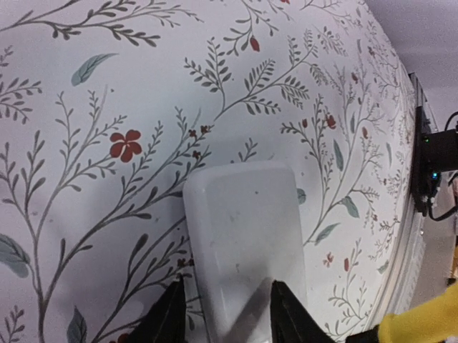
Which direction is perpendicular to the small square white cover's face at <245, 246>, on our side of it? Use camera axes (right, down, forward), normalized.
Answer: x=0.53, y=-0.11, z=-0.84
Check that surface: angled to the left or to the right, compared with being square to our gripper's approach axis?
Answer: Right.
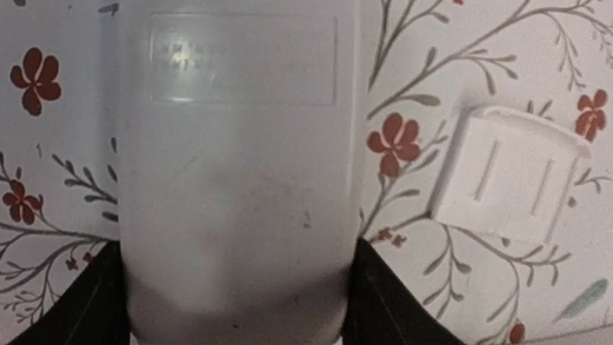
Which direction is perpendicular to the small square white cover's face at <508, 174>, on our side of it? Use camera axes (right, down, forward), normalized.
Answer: x=0.14, y=0.26, z=-0.96
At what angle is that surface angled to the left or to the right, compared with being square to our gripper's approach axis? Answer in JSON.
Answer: {"direction": "left", "degrees": 2}
